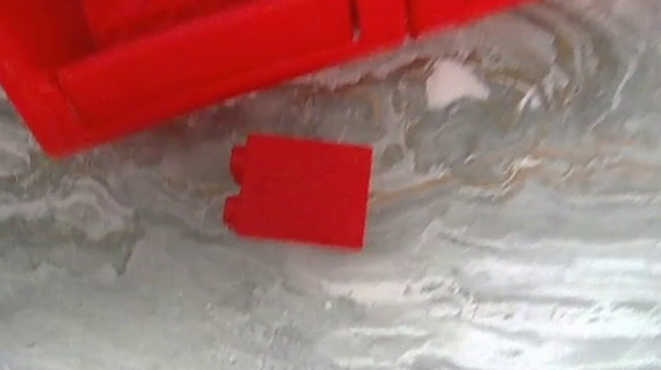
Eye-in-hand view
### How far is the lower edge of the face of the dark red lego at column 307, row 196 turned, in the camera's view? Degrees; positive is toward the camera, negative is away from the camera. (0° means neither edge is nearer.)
4

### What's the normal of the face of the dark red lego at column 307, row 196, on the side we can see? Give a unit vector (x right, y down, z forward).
x=0.03, y=-0.09, z=-1.00

